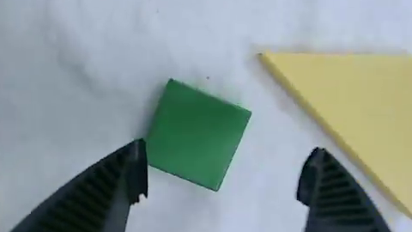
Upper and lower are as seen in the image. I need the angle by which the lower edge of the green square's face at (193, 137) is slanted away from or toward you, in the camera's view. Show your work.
Normal (right, down, forward): (0.09, 0.07, -0.99)
Result: 7° away from me

